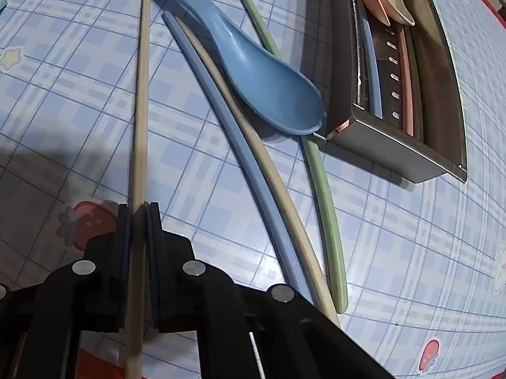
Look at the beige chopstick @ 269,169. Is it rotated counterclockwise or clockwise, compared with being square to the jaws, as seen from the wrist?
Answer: CCW
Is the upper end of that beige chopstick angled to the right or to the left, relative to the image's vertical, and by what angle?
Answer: left by 26°
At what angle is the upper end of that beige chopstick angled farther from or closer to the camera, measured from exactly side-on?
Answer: farther by 4°
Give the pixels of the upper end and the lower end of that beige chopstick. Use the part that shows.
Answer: 178,18 and 333,330
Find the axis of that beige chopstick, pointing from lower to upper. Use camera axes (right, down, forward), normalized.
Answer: x=-0.45, y=-0.89, z=0.02
